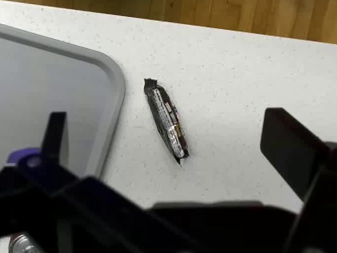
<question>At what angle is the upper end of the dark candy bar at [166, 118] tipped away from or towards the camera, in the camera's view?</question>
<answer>towards the camera by 20 degrees</answer>
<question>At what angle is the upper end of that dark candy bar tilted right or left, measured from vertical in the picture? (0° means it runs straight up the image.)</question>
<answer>left by 23 degrees</answer>
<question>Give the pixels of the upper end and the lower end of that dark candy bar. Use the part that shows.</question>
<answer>[148, 77] and [184, 161]</answer>
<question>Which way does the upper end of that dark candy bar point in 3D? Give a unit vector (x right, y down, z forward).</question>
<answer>x=-0.36, y=-0.86, z=-0.36</answer>
